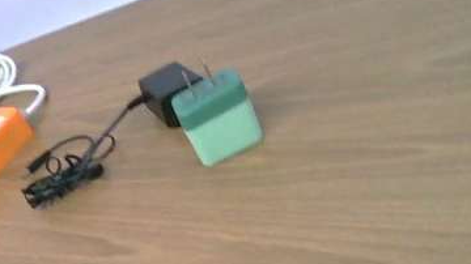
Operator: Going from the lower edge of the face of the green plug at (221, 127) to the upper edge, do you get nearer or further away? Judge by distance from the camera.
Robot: nearer
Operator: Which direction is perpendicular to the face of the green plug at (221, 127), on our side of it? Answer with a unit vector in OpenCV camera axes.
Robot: x=0.28, y=0.47, z=-0.84
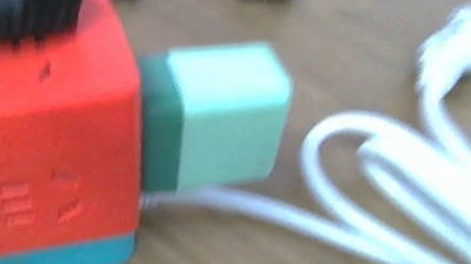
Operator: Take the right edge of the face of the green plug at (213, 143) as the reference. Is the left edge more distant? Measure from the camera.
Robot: no
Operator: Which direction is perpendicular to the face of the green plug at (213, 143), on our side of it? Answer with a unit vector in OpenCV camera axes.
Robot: x=0.34, y=0.67, z=-0.66
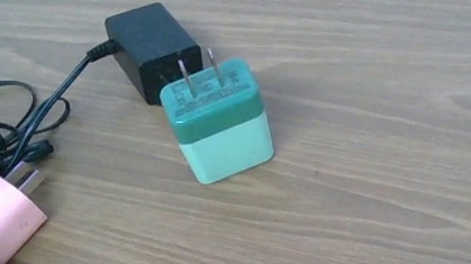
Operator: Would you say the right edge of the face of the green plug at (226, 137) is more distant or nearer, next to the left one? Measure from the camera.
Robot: more distant
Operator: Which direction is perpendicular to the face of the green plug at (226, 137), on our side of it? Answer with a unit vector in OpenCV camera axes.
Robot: x=0.31, y=0.65, z=-0.69
